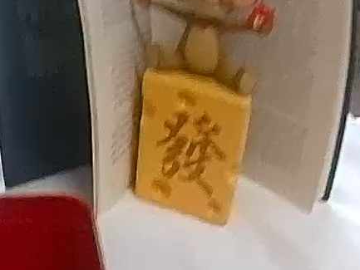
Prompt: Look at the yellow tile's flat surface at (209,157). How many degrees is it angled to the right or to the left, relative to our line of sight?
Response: to the left by 5°

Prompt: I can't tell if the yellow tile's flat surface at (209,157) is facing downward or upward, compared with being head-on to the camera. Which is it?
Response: downward

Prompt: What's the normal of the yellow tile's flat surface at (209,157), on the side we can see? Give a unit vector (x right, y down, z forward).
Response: x=-0.12, y=0.30, z=-0.95

